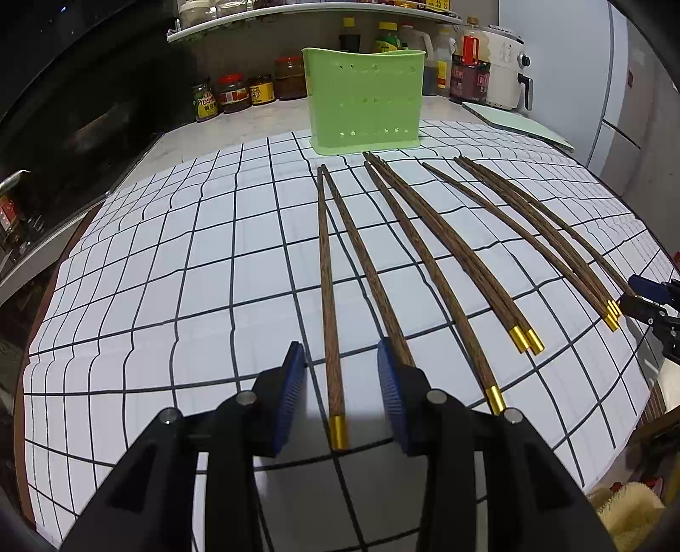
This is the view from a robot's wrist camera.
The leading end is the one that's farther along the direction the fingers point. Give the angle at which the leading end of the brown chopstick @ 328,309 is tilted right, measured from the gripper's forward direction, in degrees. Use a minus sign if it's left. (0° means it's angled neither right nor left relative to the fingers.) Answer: -6
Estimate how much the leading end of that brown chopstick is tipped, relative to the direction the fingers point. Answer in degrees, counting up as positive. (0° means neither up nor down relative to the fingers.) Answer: 35
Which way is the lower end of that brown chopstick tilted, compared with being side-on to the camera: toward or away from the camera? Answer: Toward.
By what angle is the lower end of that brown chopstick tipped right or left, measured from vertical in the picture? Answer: 4 degrees right.
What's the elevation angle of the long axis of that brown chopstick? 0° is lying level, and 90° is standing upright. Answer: 0 degrees.
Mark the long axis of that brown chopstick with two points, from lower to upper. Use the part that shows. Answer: 340,450 and 319,167
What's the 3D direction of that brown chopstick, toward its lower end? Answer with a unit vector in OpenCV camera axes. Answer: (0.09, 0.74, -0.66)
